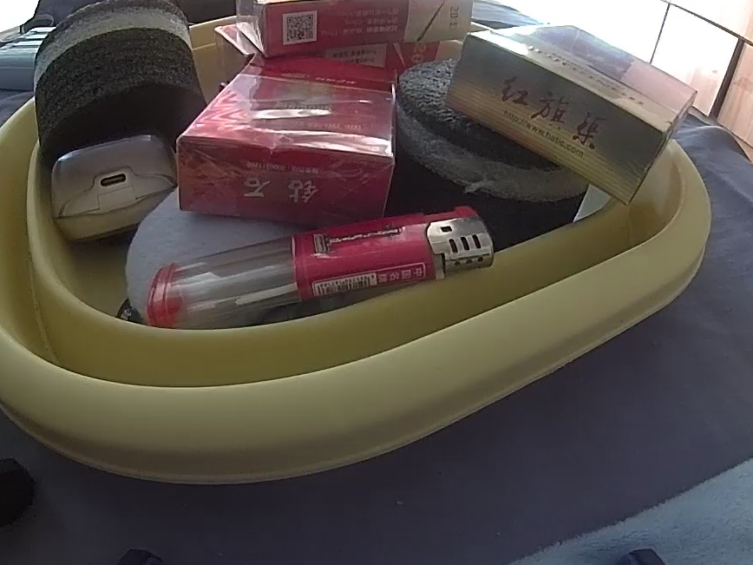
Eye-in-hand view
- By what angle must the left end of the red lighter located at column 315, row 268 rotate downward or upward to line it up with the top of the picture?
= Turn it up by 12°.
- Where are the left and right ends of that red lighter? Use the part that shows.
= column 141, row 312 and column 491, row 235
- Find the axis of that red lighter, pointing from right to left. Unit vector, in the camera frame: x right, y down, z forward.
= x=-0.98, y=0.20, z=-0.04
